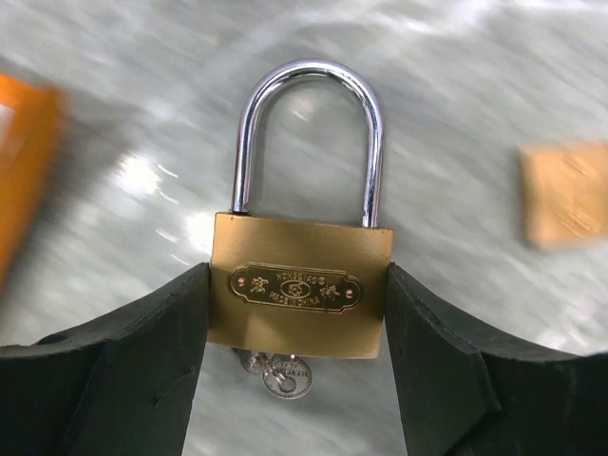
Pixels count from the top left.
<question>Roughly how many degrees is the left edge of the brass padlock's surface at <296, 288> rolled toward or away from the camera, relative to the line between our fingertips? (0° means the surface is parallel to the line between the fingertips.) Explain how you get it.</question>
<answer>Normal (right, down, forward): x=-0.03, y=0.05, z=-1.00
Line between the fingertips: x=1.00, y=0.00, z=-0.03
Result: 0°</answer>
